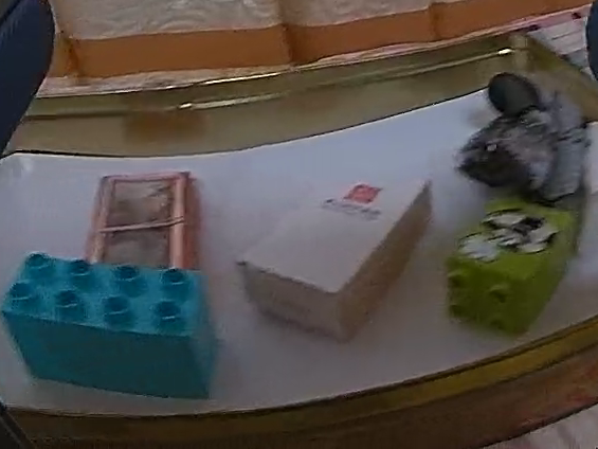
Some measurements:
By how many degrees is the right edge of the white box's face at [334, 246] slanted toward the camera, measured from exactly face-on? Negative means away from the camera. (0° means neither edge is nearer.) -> 4
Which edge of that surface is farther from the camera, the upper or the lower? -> Upper.
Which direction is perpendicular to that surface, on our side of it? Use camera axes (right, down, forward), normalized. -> [-0.07, -0.75, -0.66]
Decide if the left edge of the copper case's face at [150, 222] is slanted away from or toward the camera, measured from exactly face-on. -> Away.
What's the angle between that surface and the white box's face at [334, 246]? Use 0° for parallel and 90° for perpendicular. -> 3 degrees.
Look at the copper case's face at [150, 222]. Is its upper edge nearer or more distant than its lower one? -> More distant.
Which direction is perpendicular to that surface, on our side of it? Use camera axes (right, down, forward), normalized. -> [-0.10, -0.72, -0.69]
